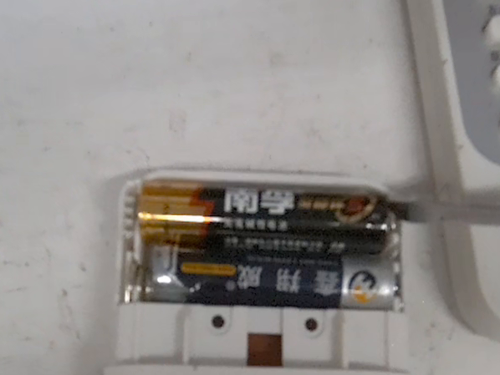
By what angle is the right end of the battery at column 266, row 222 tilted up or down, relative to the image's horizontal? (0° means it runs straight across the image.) down by 5 degrees
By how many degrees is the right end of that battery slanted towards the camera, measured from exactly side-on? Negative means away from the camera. -3
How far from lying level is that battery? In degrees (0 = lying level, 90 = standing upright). 1 degree
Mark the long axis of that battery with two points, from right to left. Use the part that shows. column 397, row 232 and column 136, row 211
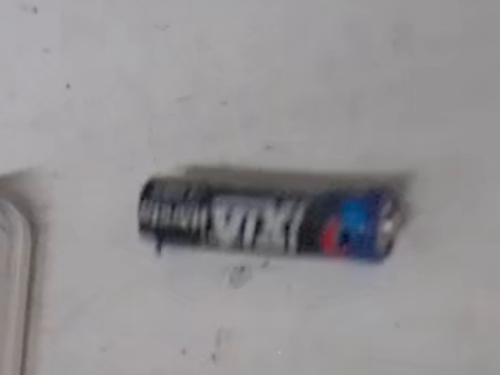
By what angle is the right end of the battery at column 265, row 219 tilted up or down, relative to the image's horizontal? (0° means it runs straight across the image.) down by 5 degrees
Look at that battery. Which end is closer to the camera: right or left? right
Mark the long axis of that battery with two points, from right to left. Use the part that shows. column 397, row 231 and column 138, row 208
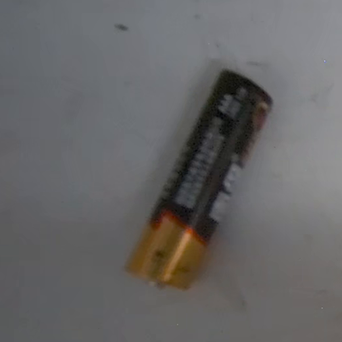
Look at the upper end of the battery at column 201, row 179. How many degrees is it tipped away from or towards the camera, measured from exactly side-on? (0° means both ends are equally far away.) away by 5 degrees
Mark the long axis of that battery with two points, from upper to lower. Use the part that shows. column 245, row 76 and column 156, row 283
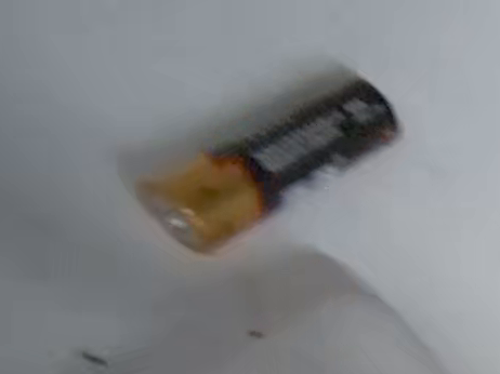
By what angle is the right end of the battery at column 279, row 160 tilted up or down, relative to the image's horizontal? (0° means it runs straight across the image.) up by 30 degrees
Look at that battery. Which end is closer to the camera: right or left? left
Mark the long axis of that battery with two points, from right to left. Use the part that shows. column 386, row 99 and column 163, row 226
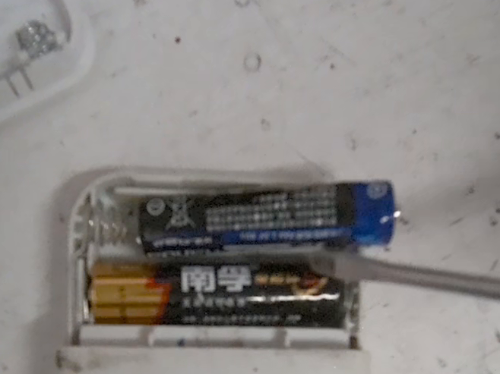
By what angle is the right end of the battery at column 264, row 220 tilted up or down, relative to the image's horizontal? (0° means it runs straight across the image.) up by 5 degrees
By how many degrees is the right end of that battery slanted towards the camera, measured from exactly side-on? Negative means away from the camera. -2
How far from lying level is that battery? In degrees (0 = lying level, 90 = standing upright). 9 degrees
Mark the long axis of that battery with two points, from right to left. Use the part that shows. column 397, row 209 and column 137, row 230
